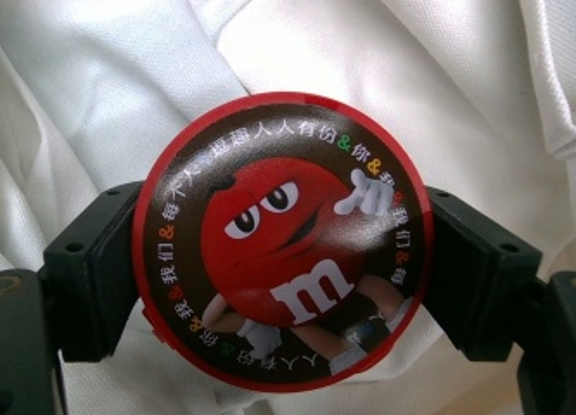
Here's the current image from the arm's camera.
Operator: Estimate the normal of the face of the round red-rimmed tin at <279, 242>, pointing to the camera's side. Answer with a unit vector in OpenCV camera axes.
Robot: x=0.15, y=0.08, z=-0.99
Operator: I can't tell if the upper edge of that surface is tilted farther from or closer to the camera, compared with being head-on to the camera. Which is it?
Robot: Closer.
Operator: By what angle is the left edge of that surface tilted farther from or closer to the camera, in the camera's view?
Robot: Closer by 7°.
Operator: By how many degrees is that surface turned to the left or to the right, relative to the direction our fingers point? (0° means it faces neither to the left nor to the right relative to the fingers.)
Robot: Right by 3°.
